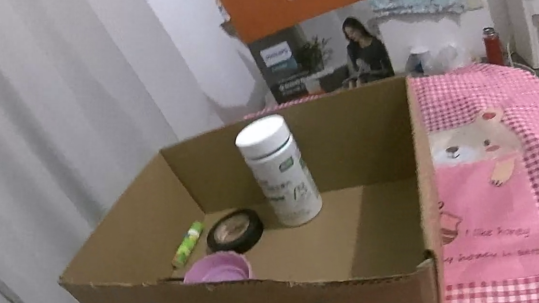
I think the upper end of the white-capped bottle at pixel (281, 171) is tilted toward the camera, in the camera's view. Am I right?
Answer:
yep
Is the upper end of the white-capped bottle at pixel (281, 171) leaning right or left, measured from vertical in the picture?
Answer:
left
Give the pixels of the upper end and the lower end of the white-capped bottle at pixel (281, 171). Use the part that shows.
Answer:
(258, 119) and (302, 223)
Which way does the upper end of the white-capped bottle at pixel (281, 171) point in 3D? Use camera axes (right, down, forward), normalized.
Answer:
[-0.37, -0.85, -0.36]
